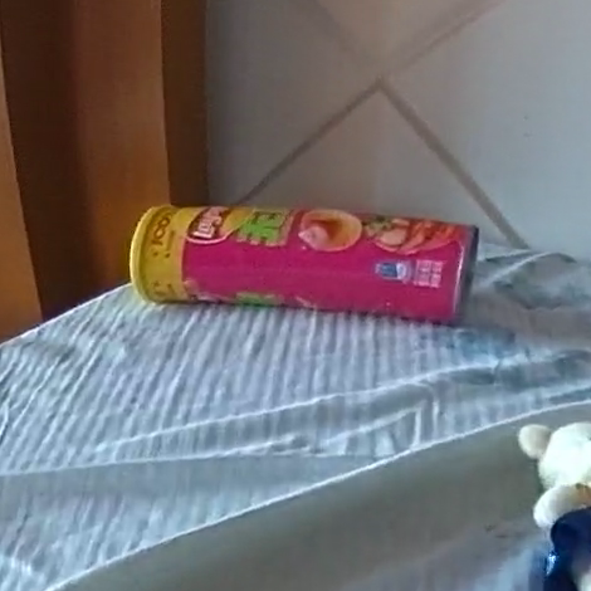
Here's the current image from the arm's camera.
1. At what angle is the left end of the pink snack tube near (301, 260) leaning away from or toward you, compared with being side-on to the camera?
17° away from me
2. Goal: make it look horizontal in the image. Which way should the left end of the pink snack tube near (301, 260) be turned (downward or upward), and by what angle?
turn it 6° downward
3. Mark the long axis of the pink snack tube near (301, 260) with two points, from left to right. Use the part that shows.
(128, 251) and (471, 285)
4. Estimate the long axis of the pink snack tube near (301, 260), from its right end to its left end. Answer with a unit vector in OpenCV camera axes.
x=-0.95, y=-0.14, z=0.29
